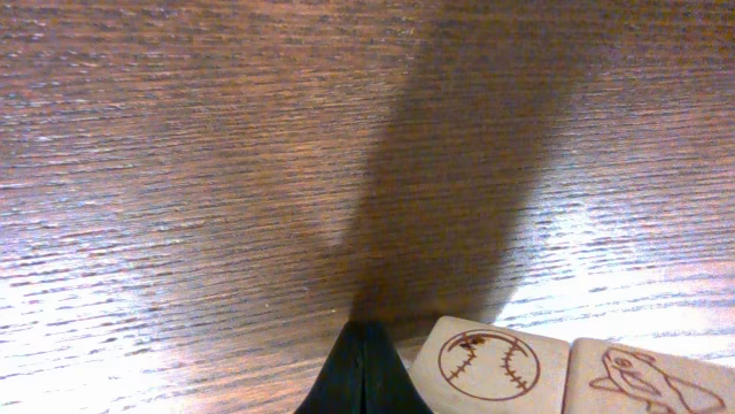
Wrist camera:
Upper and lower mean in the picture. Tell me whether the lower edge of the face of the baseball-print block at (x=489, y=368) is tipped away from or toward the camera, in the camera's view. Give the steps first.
Normal (right, down, forward): (-0.10, -0.92, -0.38)
Result: toward
